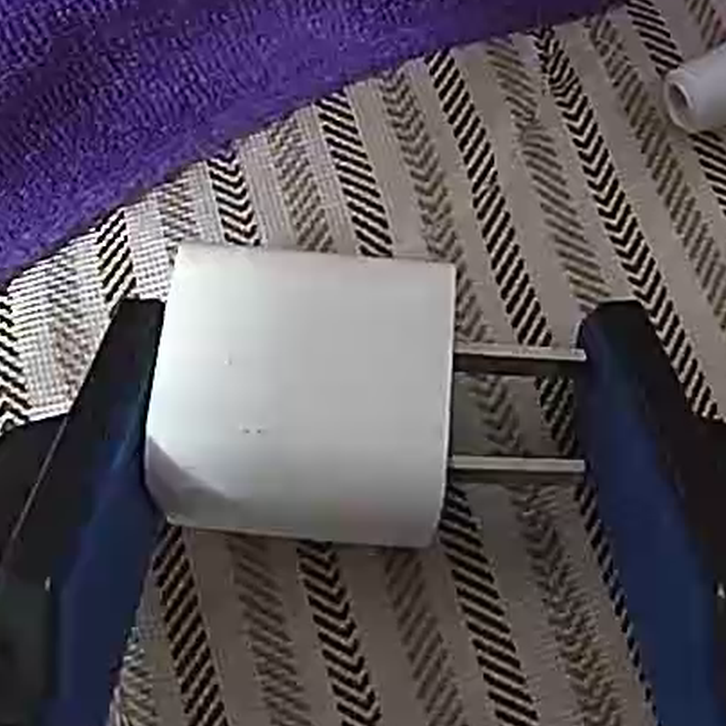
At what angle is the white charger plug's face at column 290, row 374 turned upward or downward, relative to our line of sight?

16° up

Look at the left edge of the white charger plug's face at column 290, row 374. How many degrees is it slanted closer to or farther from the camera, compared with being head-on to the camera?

5° farther

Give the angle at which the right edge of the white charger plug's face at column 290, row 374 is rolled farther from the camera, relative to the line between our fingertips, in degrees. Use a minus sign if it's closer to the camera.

-1

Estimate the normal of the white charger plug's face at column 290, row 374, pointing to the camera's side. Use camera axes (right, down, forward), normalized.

[-0.02, -0.29, -0.96]

